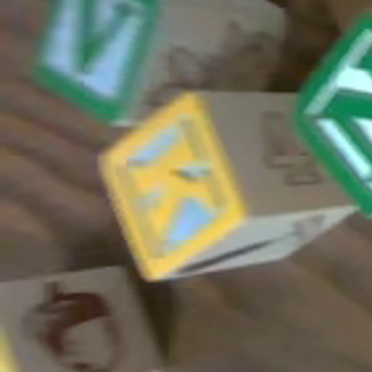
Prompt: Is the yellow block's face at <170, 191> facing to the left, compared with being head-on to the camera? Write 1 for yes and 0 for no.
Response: 1

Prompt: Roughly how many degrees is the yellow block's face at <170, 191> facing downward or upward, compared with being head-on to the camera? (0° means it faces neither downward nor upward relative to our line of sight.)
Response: Downward by 7 degrees

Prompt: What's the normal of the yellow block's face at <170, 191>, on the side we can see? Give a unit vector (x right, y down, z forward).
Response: (-0.80, 0.07, -0.60)

